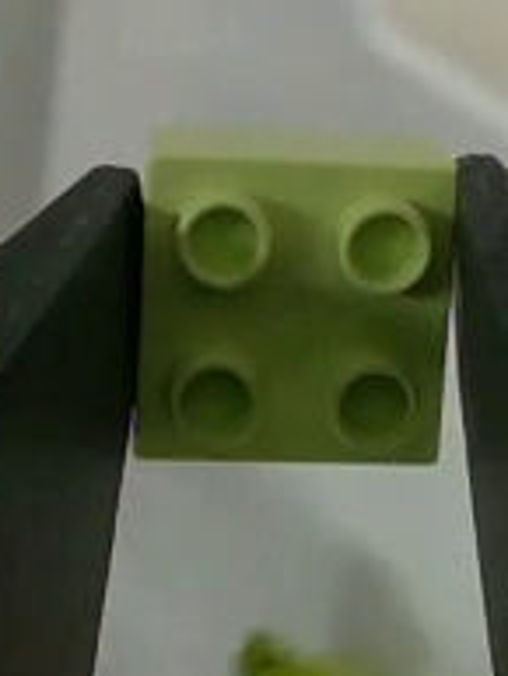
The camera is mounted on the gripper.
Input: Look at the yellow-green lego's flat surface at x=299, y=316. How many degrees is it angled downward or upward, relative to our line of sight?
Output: Downward by 21°.
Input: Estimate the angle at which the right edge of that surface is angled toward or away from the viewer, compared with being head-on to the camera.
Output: Away from the viewer by 3°.
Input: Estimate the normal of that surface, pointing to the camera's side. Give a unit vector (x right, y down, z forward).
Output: (0.02, 0.37, -0.93)
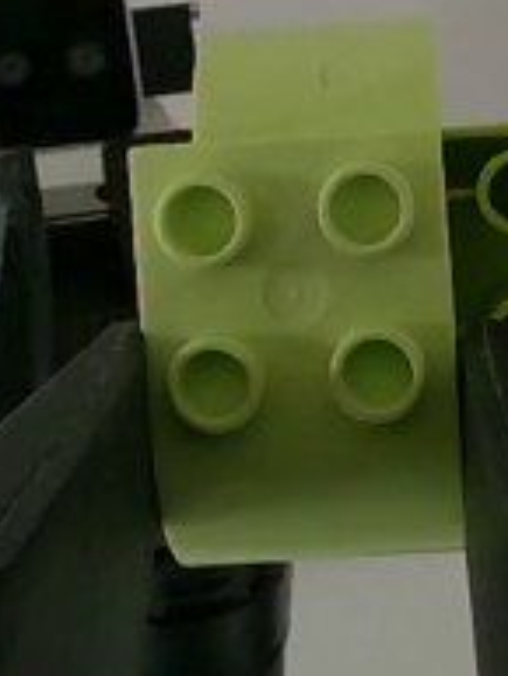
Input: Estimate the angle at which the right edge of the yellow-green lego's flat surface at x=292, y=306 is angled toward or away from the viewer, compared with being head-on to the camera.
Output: Toward the viewer by 6°.
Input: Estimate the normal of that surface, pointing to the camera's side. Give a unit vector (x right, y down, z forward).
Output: (-0.14, 0.11, -0.98)
